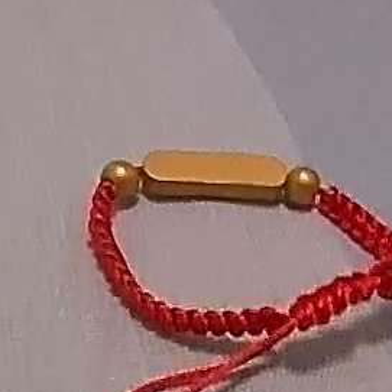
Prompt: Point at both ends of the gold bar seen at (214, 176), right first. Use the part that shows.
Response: (288, 180) and (140, 174)

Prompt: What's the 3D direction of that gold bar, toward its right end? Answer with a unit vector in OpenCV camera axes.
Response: x=0.99, y=0.03, z=0.10

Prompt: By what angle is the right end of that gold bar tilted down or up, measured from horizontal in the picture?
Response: 2 degrees down

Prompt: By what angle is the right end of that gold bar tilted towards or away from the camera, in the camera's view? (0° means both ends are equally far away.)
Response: 7 degrees away from the camera

